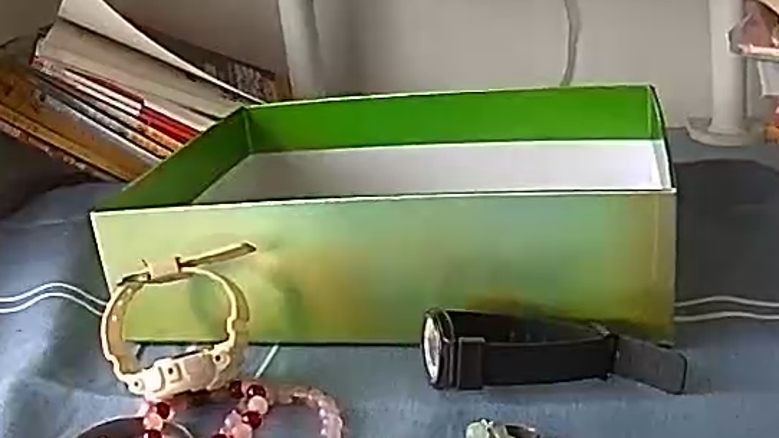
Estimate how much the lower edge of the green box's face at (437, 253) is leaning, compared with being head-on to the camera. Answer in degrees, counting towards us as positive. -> -22
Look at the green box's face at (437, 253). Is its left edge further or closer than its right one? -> further
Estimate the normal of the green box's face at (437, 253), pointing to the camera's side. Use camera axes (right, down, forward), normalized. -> x=-0.22, y=0.33, z=-0.92
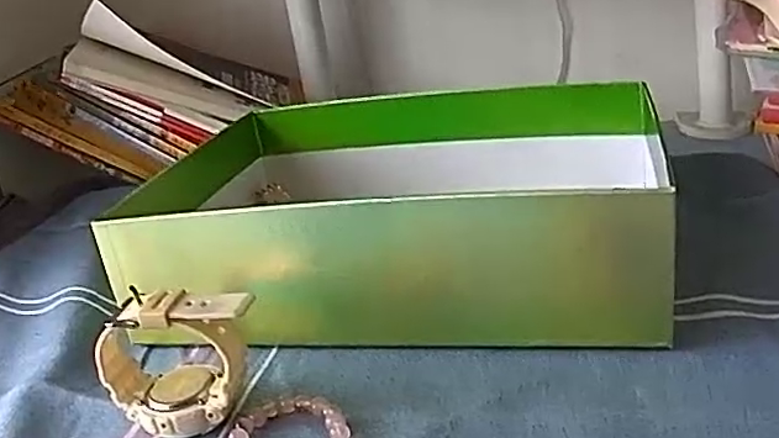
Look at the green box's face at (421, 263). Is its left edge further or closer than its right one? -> further
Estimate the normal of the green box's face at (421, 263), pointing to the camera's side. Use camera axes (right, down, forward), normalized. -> x=-0.25, y=0.38, z=-0.89
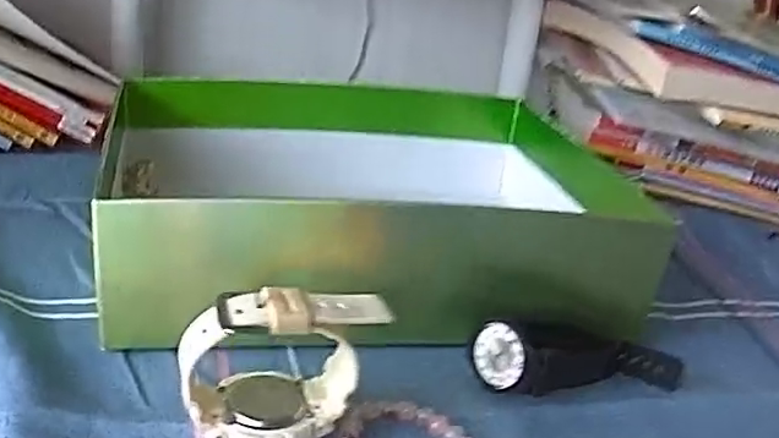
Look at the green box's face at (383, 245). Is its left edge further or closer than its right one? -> closer
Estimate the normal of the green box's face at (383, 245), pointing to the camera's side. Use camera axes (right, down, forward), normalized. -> x=0.25, y=0.43, z=-0.87
